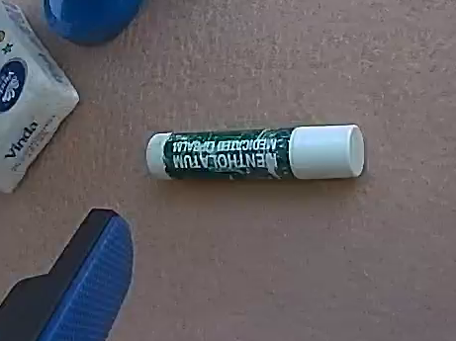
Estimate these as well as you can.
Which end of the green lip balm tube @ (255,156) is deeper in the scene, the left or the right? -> left
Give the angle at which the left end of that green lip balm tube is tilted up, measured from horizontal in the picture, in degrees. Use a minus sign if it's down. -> -1
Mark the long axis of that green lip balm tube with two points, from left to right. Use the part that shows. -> (145,157) and (365,152)
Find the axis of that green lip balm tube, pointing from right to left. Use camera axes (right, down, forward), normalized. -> [-0.88, 0.01, 0.47]
